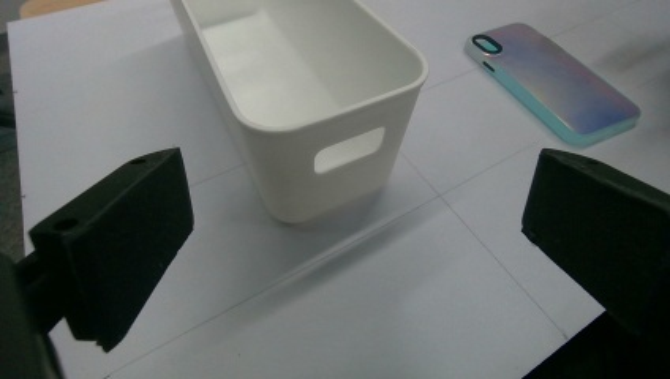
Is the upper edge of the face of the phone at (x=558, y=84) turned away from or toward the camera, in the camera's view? away
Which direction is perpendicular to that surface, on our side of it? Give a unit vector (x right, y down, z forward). [0.01, -0.56, -0.83]
